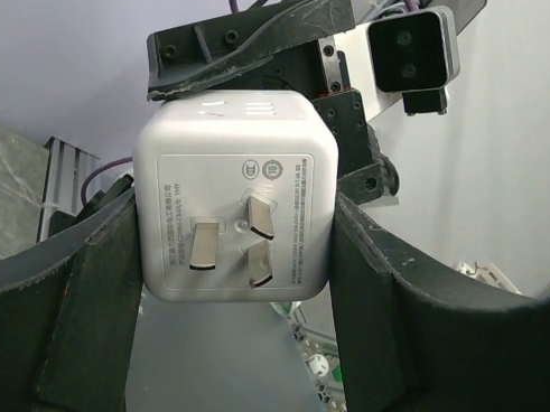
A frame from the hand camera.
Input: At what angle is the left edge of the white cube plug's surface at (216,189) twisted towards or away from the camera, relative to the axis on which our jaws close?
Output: 4° towards
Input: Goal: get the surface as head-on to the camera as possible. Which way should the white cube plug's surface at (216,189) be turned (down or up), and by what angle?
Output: turn it 22° up
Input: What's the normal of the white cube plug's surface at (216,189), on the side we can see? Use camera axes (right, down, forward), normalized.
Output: x=0.09, y=0.41, z=-0.91
